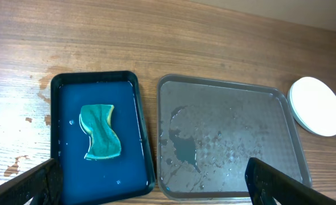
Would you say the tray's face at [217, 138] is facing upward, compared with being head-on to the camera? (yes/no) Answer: yes
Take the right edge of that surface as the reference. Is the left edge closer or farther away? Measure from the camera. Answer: closer
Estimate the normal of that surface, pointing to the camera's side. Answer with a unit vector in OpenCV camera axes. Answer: [0.29, -0.37, -0.88]
